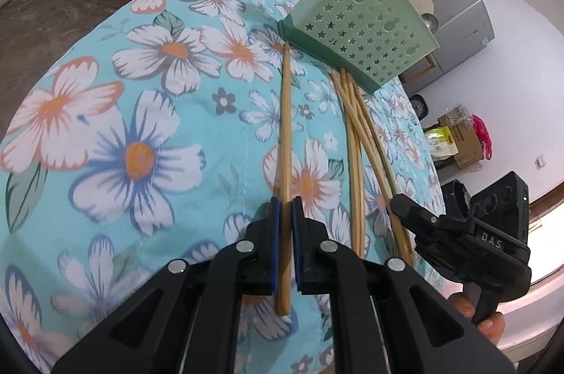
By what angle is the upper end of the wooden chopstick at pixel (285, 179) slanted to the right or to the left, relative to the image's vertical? 0°
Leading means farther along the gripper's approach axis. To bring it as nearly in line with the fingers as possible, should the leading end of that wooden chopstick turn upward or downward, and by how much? Turn it 43° down
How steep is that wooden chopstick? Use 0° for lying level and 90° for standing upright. 2°
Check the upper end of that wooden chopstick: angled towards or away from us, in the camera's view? Away
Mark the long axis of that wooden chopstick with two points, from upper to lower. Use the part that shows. (285, 41) and (284, 315)
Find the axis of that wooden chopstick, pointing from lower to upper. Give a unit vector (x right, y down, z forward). [0.01, -0.92, 0.38]
